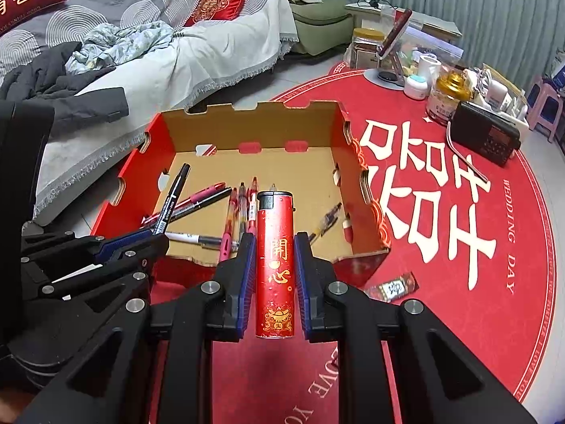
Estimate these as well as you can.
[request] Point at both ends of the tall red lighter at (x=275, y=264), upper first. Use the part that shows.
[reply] (x=275, y=190) and (x=274, y=338)
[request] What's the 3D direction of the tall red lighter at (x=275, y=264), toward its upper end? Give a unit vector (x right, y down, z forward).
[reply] [0.00, -0.94, 0.34]
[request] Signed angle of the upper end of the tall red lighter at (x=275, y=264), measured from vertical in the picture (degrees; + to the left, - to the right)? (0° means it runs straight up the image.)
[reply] 0
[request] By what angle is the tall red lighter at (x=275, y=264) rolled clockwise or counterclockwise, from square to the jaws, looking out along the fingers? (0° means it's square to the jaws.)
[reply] 1° CW
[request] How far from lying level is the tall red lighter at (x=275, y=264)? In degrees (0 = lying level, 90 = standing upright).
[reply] 16°
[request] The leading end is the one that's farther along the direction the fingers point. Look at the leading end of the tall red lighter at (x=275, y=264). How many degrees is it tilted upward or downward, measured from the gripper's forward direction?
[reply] 47° up
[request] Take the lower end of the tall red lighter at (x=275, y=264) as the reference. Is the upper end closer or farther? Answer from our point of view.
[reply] farther
